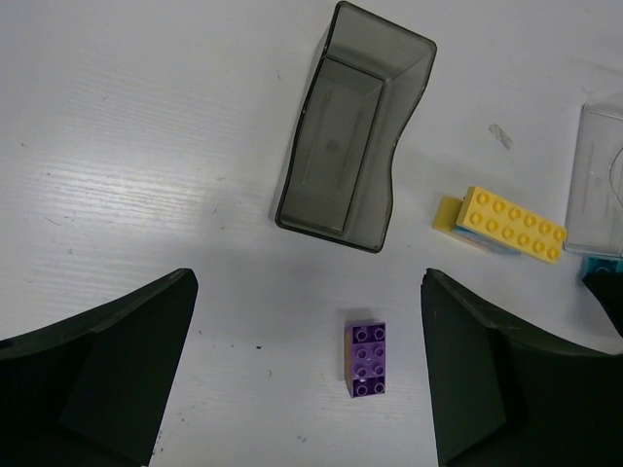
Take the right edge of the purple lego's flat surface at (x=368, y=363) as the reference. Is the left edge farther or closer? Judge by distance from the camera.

closer

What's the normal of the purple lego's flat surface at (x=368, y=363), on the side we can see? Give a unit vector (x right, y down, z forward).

(0.25, 0.05, -0.97)

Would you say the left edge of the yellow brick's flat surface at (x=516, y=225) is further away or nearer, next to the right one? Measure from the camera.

nearer

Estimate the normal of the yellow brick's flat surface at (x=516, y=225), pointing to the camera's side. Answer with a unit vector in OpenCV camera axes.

(0.24, 0.05, -0.97)

